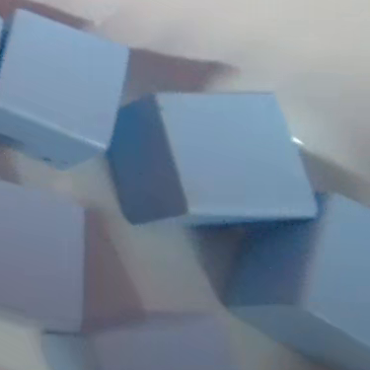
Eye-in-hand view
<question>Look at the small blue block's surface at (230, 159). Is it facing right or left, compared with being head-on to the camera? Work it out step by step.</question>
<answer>Normal (right, down, forward): x=0.50, y=-0.19, z=-0.84
Result: Right.</answer>
